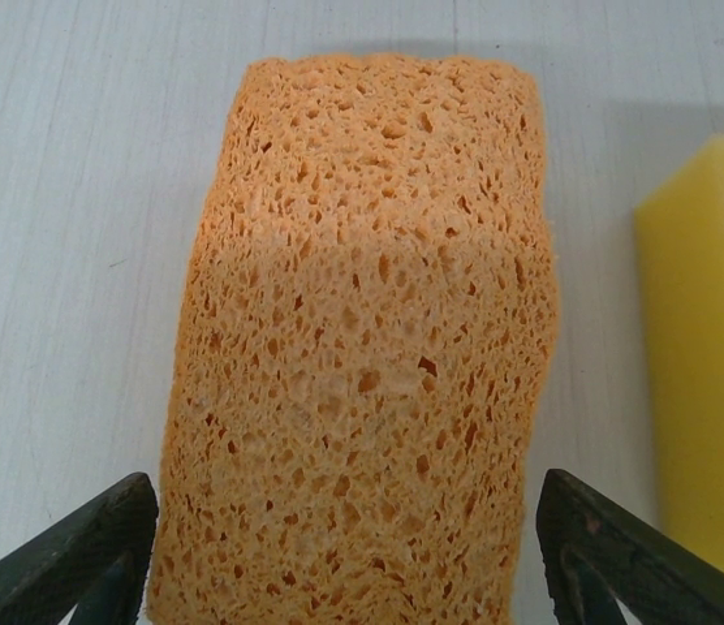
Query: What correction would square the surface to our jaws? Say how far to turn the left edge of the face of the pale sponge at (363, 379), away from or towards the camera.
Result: turn it towards the camera by 1 degree
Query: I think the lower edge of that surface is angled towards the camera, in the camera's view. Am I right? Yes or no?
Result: yes
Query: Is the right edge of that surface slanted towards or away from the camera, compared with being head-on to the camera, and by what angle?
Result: away by 1 degree
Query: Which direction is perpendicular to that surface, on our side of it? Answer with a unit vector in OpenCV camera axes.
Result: [0.02, -0.27, -0.96]
